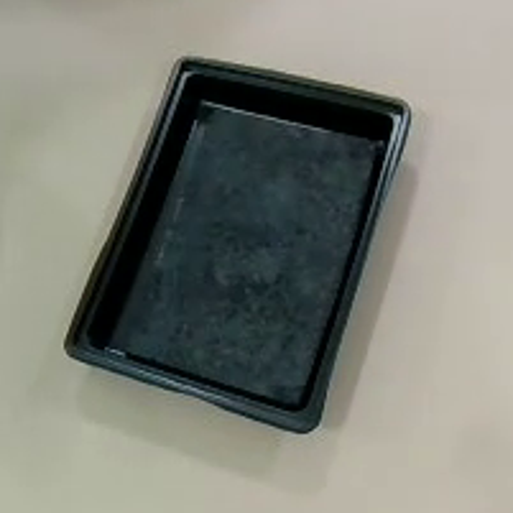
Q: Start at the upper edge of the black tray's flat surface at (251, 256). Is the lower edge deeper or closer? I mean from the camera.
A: closer
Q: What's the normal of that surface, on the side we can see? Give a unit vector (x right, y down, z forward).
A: x=-0.09, y=-0.38, z=-0.92
